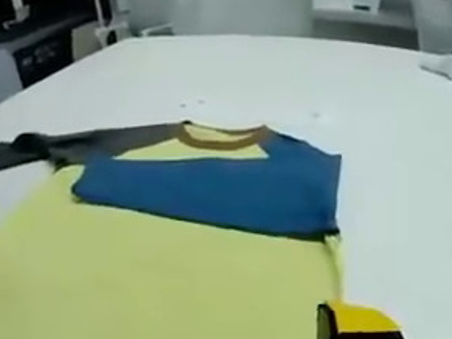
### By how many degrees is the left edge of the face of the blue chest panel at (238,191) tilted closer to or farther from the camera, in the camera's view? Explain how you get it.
Normal (right, down, forward): [-0.03, -0.83, -0.56]
Result: 0 deg

